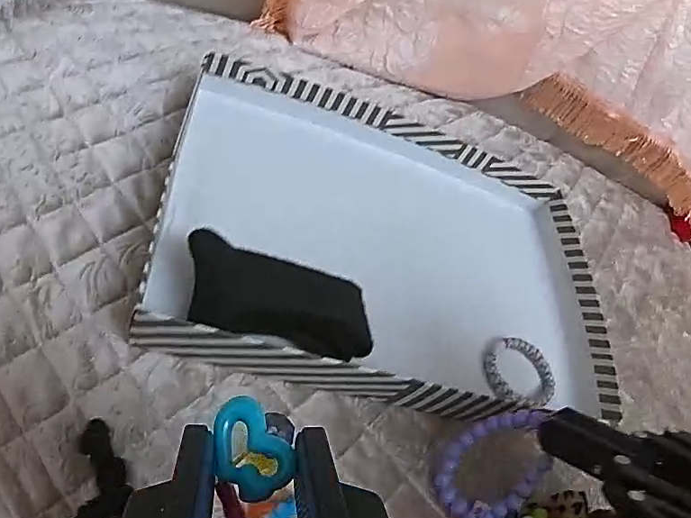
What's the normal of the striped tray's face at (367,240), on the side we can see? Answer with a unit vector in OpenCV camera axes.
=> x=0.43, y=-0.56, z=-0.71
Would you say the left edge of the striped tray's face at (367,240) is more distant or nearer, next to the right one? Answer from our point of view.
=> Nearer.
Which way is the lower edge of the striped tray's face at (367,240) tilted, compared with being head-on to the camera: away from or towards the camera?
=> Towards the camera.
